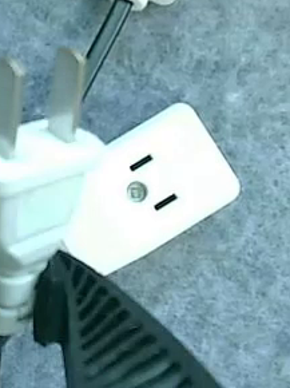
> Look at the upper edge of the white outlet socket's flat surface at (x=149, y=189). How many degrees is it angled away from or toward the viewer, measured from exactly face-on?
away by 6 degrees
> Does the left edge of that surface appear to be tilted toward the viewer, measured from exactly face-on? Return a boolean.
true
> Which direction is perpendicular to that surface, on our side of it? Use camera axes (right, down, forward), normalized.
(0.20, -0.10, -0.97)
